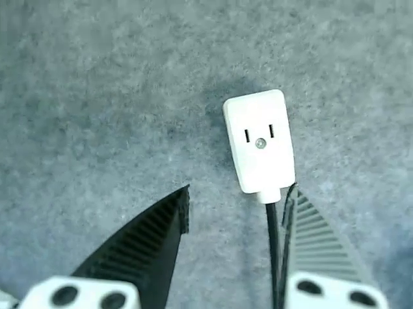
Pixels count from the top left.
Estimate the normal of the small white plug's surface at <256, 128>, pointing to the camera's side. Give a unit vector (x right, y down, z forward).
[-0.07, 0.16, -0.98]
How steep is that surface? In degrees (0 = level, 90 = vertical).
1 deg.
